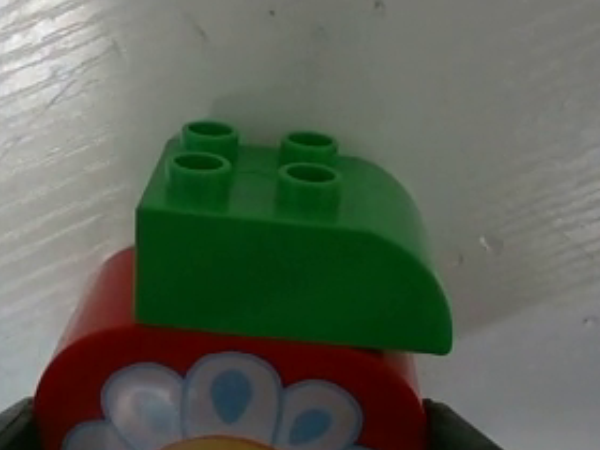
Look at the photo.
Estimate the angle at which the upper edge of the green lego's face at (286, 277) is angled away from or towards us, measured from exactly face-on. towards us by 24 deg
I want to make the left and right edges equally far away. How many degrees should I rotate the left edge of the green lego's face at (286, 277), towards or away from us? turn it towards us by 1 deg
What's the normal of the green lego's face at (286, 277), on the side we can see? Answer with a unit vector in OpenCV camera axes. [0.00, 0.35, -0.94]
